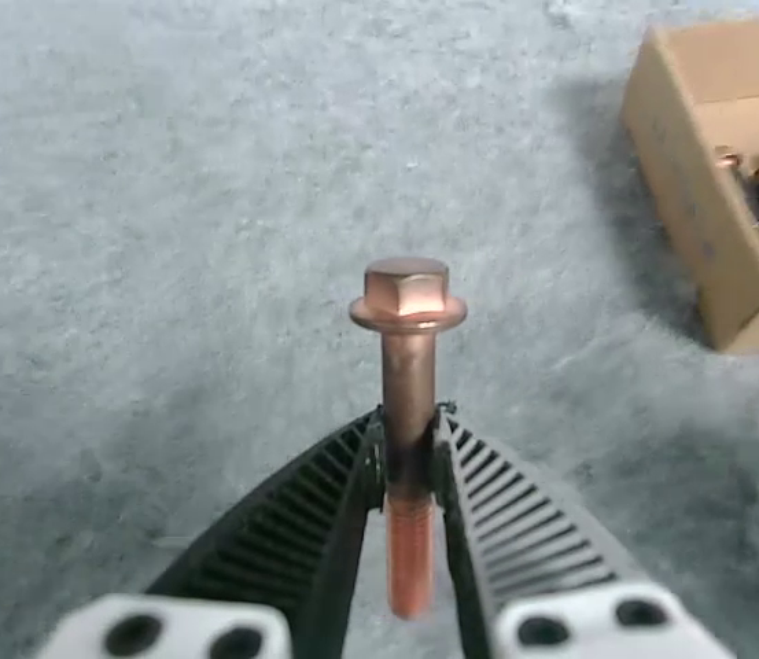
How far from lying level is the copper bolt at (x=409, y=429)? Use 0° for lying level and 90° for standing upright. 52°
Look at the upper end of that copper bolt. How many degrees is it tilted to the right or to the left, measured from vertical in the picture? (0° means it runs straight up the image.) 0°
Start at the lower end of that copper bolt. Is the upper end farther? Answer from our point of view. No
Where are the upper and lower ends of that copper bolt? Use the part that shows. (x=408, y=258) and (x=411, y=618)
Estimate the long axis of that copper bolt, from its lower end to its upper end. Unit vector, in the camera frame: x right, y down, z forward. x=-0.03, y=-0.93, z=-0.37
